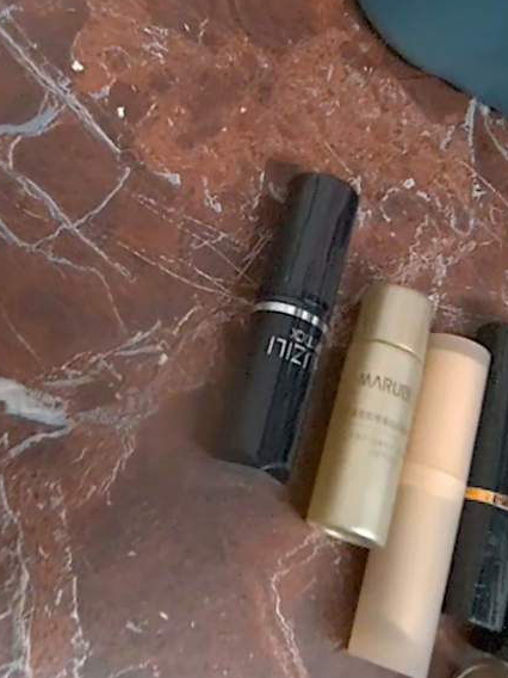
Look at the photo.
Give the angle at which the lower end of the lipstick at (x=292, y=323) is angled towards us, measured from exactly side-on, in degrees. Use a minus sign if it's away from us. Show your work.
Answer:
Ends: lower (x=255, y=472); upper (x=330, y=176)
Axis, upper to lower (right, down, forward): (-0.26, 0.91, -0.31)
Result: 20
